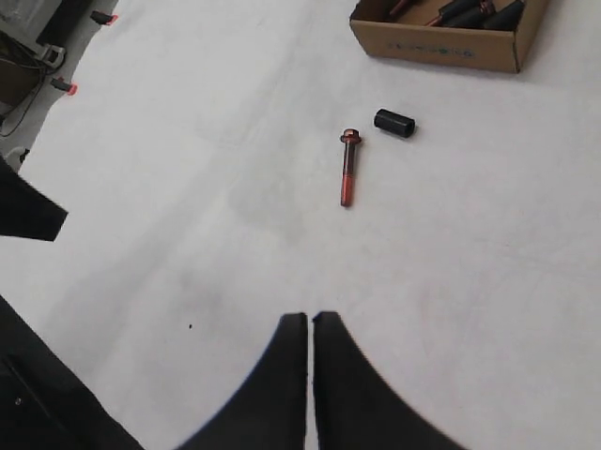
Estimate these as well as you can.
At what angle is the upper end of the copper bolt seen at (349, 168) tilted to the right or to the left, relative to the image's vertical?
4 degrees right
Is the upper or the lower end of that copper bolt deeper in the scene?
upper
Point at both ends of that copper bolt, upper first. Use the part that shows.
(351, 128) and (346, 206)
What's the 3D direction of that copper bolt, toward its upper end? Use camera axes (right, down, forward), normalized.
[0.09, -0.97, 0.24]
